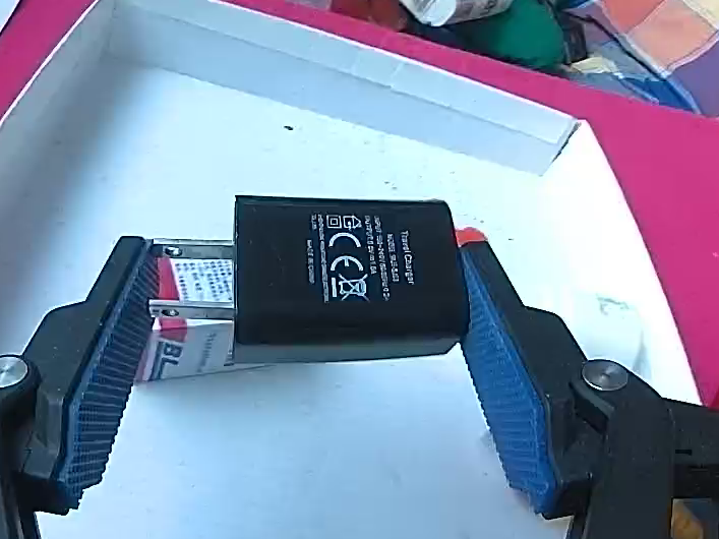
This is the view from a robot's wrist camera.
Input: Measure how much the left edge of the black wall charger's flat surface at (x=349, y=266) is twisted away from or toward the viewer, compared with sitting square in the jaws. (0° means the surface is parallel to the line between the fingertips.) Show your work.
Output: Normal (right, down, forward): x=0.16, y=-0.35, z=-0.92
Line between the fingertips: x=0.99, y=-0.01, z=0.11
Result: Toward the viewer by 3 degrees
